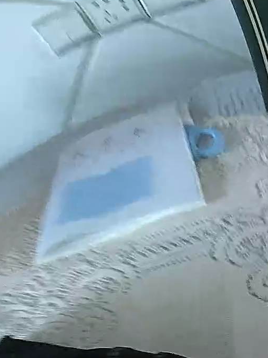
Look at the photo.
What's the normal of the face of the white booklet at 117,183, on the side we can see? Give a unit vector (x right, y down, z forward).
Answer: x=-0.41, y=-0.70, z=-0.58
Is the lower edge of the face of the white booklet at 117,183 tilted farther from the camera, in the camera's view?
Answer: No
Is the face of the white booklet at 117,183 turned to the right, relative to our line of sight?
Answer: No
